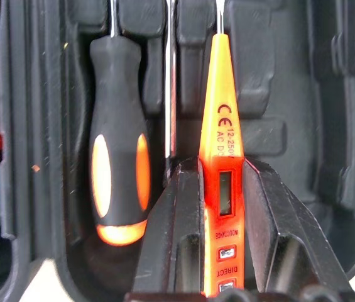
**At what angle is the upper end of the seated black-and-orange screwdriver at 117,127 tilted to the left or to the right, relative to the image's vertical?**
0°

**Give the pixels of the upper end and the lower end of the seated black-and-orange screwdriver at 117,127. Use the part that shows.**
117,0 and 119,245

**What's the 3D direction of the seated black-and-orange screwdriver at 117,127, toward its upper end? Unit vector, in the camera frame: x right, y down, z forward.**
(-0.02, -1.00, 0.05)

